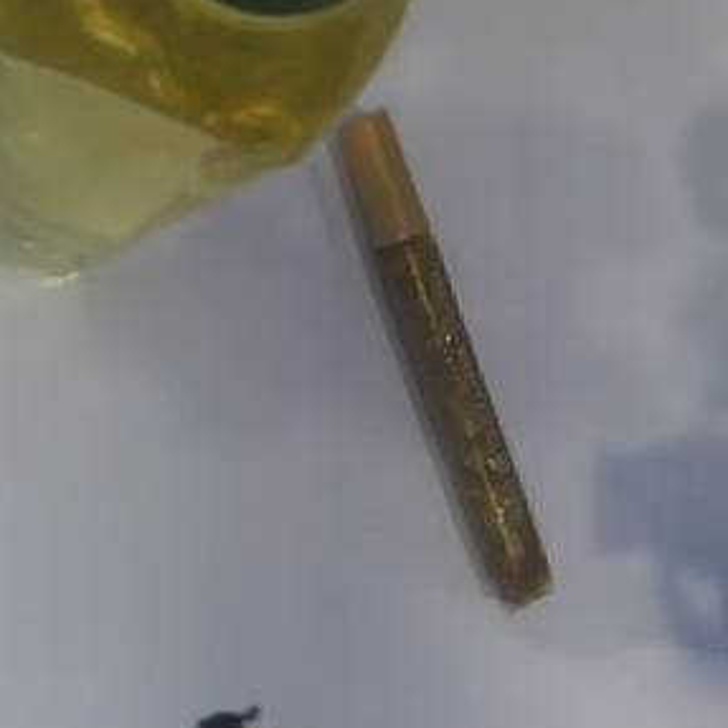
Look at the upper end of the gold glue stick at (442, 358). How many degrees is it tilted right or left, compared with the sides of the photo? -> 20 degrees left
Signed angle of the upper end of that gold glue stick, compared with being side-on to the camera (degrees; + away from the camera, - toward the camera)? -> -7
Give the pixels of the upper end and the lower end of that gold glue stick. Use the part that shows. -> (357, 118) and (530, 603)
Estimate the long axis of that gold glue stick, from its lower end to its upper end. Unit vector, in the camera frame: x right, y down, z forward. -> [-0.33, -0.94, -0.10]
